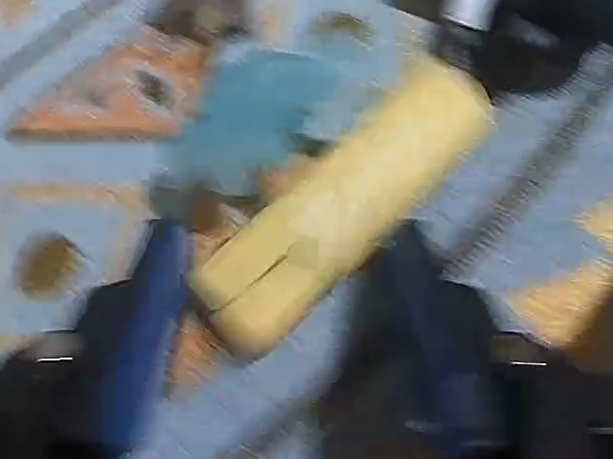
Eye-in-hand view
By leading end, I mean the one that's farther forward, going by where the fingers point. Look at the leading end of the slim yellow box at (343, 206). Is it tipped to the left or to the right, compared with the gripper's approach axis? right
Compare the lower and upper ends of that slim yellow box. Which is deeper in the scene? upper
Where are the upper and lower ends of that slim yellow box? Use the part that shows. (469, 74) and (212, 331)
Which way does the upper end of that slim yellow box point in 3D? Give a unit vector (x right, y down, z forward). [0.70, -0.68, 0.21]
